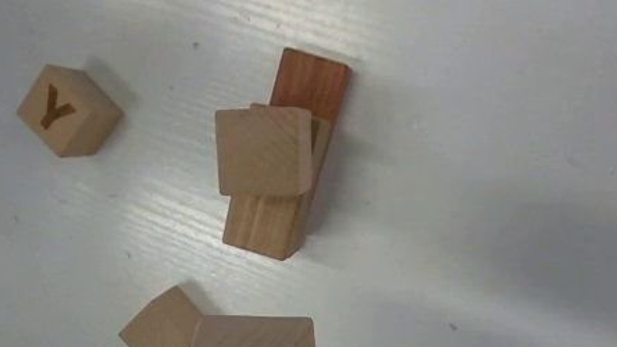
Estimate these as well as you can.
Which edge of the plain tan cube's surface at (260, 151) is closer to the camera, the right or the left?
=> The right edge
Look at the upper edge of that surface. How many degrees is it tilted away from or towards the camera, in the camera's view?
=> Towards the camera by 1°
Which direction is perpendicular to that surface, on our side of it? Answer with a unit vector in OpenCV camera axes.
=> [-0.18, 0.05, -0.98]
